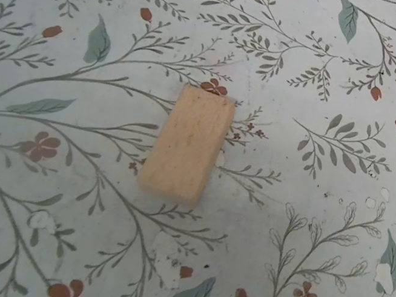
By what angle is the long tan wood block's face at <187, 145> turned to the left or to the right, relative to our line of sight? 4 degrees left
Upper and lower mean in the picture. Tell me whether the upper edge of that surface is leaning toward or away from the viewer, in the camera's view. away
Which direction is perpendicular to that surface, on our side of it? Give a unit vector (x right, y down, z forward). x=-0.05, y=-0.43, z=-0.90
